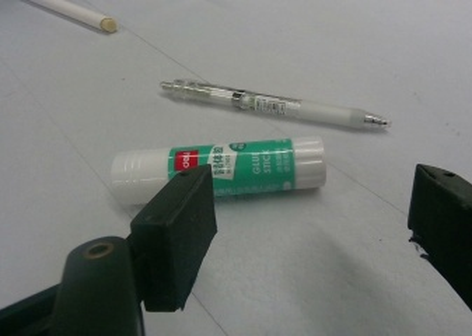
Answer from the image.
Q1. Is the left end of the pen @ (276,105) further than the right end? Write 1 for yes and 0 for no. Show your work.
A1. Ends: left (160,84); right (388,126)
Axis, right to left (right, down, forward): [-0.93, -0.21, 0.31]
Result: 1

